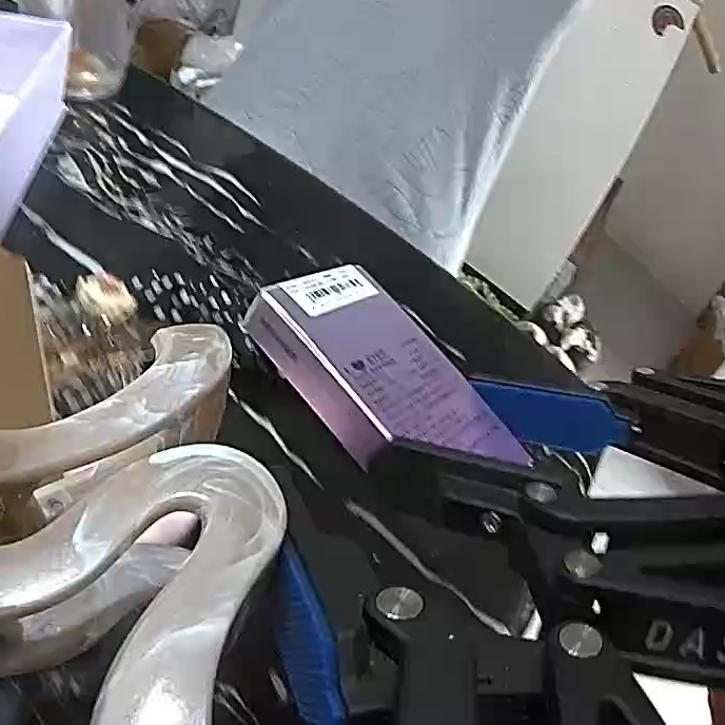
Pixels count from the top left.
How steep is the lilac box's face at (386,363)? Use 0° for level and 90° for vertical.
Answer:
5°
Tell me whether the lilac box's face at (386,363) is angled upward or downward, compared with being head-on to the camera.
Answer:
up
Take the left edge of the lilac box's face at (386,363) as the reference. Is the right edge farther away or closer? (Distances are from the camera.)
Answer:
farther away
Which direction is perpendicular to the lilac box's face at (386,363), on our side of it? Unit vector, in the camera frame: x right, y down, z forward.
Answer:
(0.49, -0.64, -0.59)
